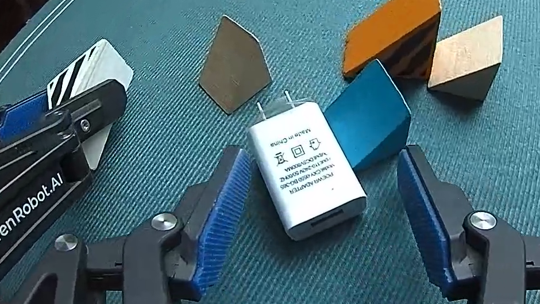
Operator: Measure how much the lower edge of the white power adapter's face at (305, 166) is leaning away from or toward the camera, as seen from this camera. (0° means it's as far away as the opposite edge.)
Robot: Toward by 23 deg
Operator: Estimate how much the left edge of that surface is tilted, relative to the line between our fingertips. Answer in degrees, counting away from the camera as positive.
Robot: 6
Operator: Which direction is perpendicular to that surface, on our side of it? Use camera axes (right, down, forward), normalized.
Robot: (-0.23, -0.42, -0.88)
